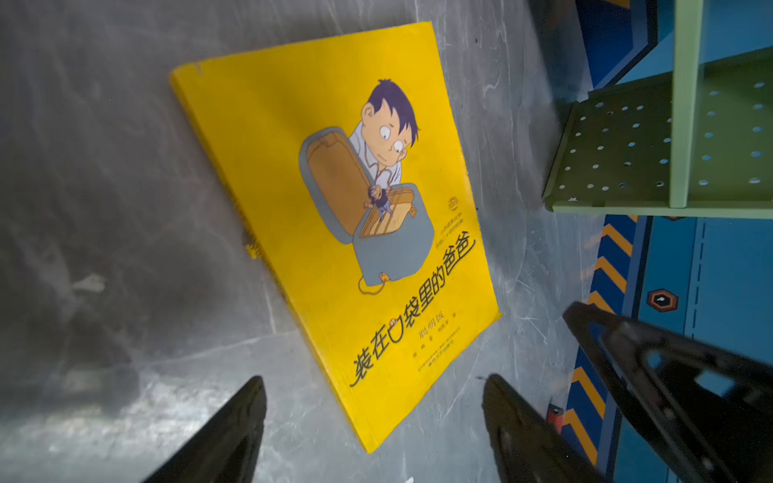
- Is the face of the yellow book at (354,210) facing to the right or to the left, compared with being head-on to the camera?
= Right.
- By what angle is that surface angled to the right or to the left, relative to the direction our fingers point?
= 39° right.
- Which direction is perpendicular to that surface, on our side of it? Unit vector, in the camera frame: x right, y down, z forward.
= [0.65, 0.11, -0.75]
